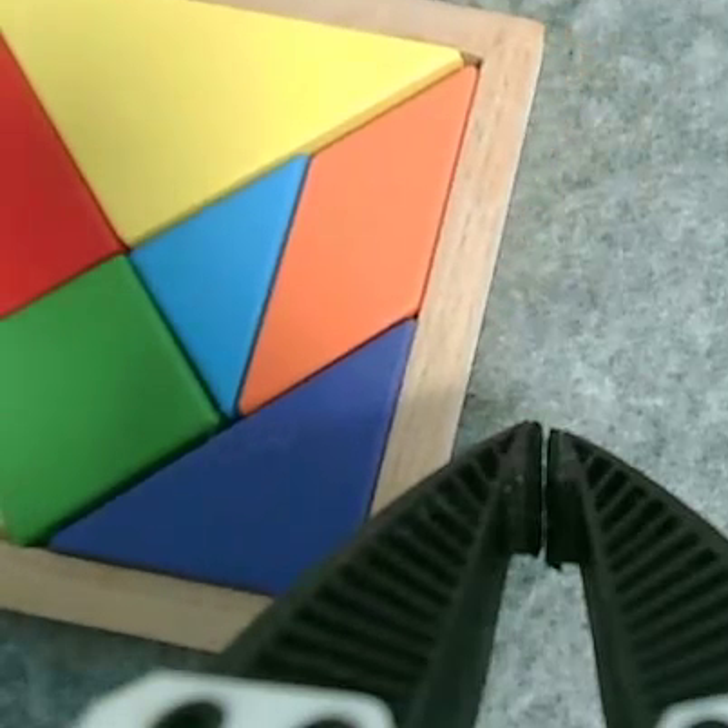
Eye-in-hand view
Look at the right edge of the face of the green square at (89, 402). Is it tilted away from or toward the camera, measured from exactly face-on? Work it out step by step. Normal (right, down, forward): (-0.22, -0.16, -0.96)
Result: Toward.
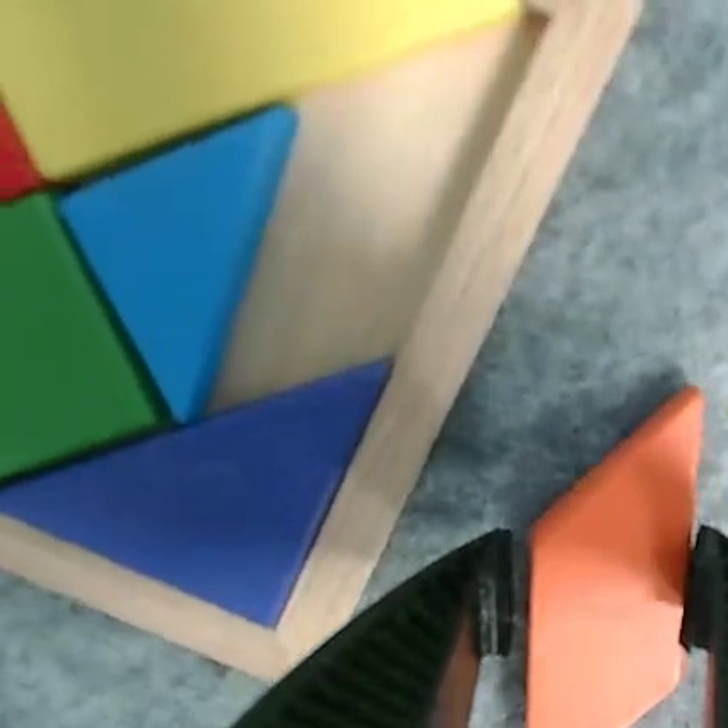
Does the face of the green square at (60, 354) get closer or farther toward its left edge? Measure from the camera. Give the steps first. Normal (right, down, forward): (-0.26, 0.21, -0.94)
Result: Farther.
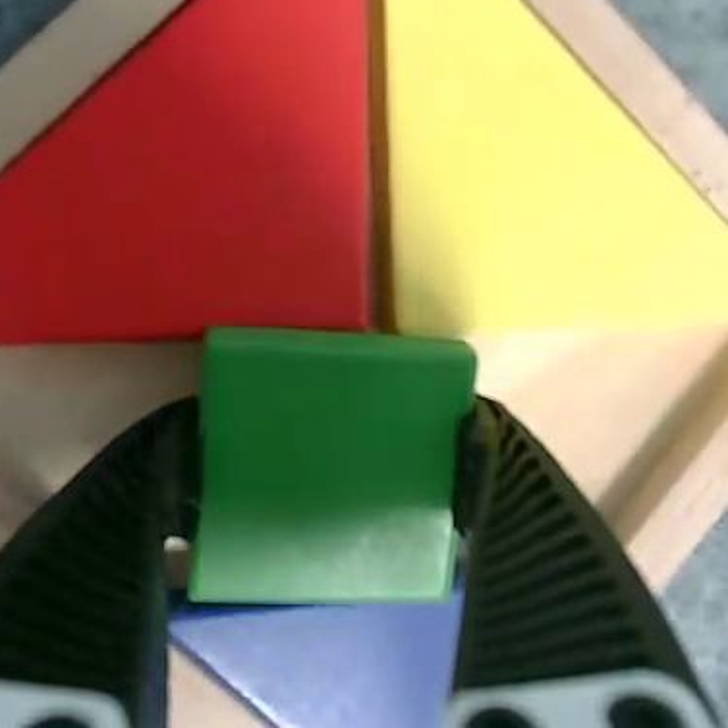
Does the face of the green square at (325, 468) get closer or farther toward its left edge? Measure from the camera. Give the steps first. Normal (right, down, forward): (0.19, 0.18, -0.97)
Result: Closer.
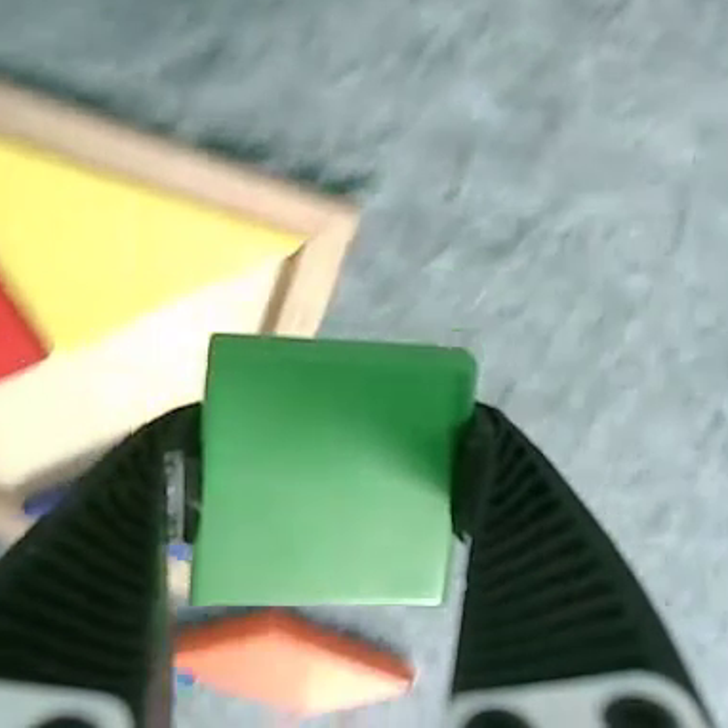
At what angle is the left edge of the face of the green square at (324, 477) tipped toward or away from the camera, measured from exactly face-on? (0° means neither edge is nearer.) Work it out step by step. Normal (right, down, forward): (0.09, 0.22, -0.97)
Result: 3° toward.
